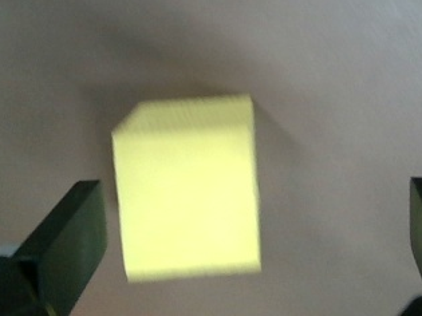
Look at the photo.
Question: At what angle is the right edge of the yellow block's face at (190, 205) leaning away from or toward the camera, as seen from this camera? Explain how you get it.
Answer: Normal (right, down, forward): [-0.08, 0.30, -0.95]
Result: Toward the camera by 7 deg

